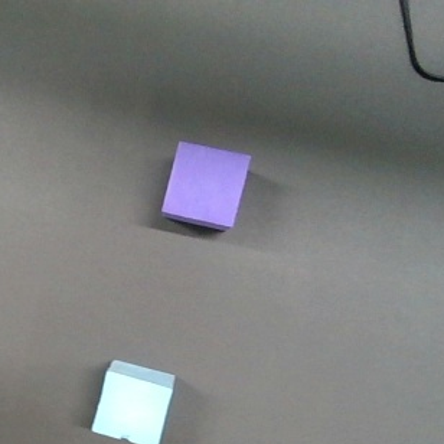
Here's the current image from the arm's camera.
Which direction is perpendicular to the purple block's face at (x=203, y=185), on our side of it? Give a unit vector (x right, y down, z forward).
x=0.04, y=0.04, z=-1.00

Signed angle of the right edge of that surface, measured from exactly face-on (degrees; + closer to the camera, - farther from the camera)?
0

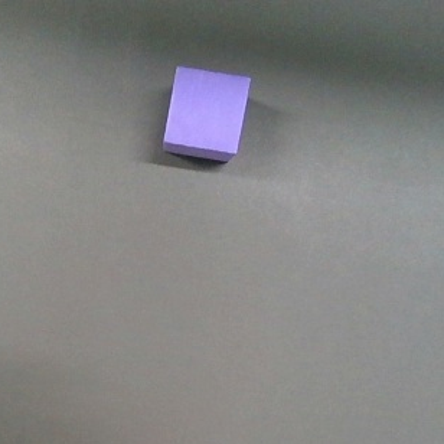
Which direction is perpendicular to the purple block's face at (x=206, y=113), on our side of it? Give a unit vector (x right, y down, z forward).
x=0.06, y=0.10, z=-0.99

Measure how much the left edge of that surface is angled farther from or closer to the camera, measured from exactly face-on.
2 degrees closer

